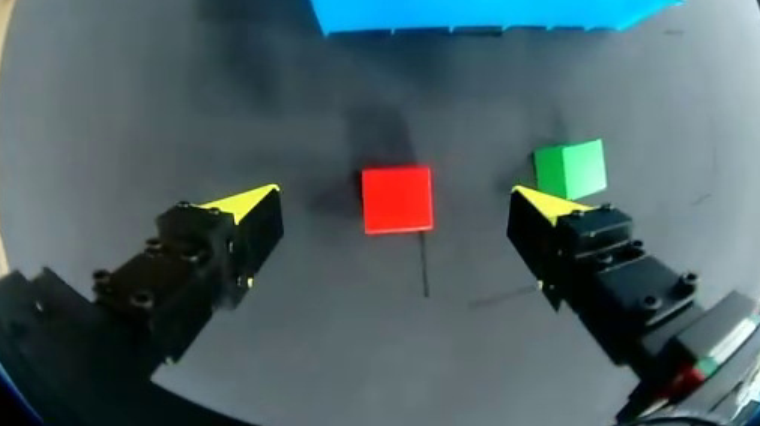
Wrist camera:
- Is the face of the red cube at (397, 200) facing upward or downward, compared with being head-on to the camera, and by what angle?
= down by 6°
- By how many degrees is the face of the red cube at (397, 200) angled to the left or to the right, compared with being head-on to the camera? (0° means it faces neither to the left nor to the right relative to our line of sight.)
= right by 6°
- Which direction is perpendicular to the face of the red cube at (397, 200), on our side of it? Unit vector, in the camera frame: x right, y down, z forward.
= x=0.05, y=0.15, z=-0.99
